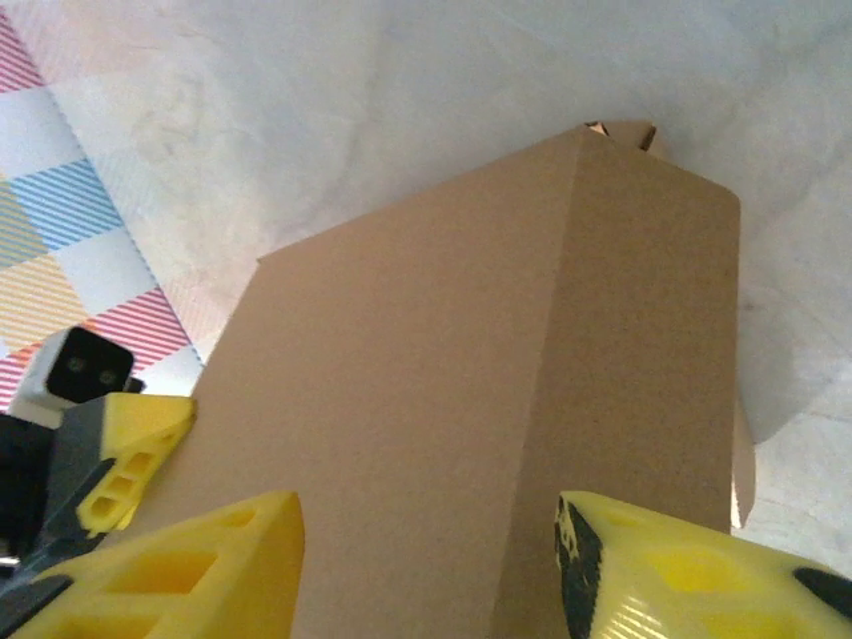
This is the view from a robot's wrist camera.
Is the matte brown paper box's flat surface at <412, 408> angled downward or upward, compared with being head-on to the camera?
upward
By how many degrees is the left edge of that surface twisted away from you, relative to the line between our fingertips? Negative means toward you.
39
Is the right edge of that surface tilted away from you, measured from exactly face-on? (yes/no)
no
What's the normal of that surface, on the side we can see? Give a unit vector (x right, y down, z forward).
x=-0.64, y=-0.50, z=-0.58
